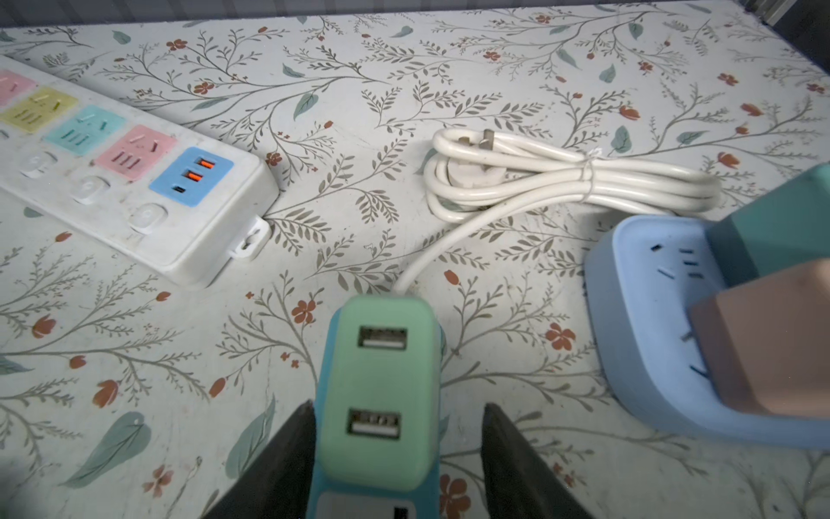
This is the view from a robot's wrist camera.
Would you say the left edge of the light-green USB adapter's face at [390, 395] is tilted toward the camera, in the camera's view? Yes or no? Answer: no
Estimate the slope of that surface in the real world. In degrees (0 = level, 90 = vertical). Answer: 8°
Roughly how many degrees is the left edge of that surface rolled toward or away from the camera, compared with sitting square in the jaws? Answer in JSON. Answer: {"direction": "away", "degrees": 7}
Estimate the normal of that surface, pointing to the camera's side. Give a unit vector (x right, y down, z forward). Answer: (-0.07, -0.41, -0.91)
